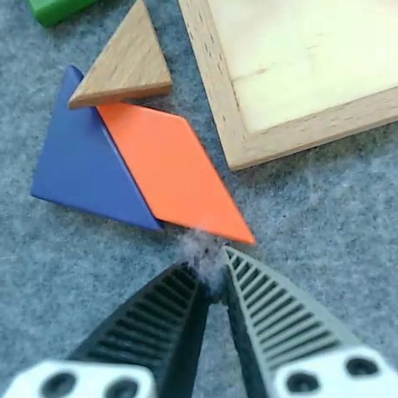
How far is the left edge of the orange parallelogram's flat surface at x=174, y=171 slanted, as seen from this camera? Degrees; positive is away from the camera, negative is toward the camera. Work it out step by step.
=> Normal (right, down, forward): [-0.19, -0.05, -0.98]
Result: 15
